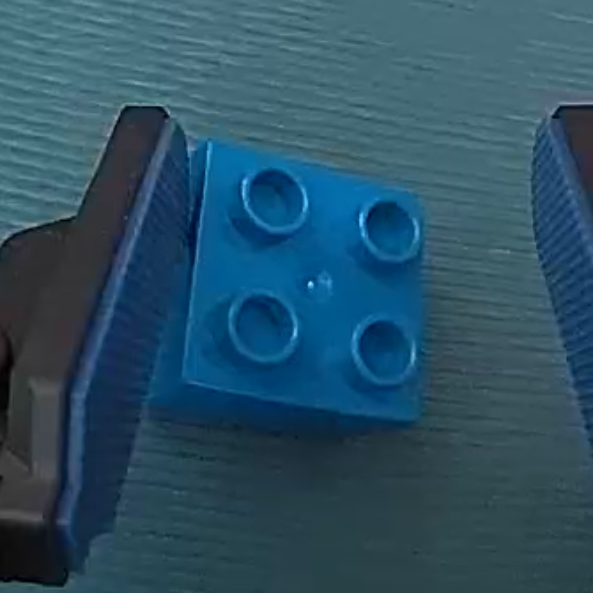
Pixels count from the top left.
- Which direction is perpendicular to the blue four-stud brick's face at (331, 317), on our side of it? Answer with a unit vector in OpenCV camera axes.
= (0.33, -0.09, -0.94)
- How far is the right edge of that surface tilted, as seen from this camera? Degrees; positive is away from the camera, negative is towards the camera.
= 21
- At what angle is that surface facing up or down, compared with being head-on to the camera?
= Up by 5°
